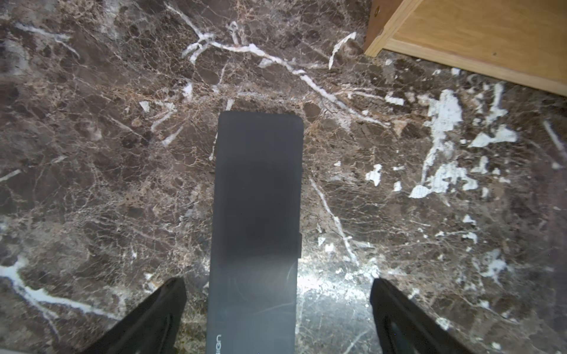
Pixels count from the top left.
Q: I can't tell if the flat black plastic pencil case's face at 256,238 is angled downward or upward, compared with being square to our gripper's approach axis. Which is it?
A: up
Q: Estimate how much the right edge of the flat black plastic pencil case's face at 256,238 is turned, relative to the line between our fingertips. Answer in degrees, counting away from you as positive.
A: 3
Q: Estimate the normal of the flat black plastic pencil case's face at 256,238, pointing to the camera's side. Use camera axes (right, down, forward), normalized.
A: [0.08, -0.03, -1.00]
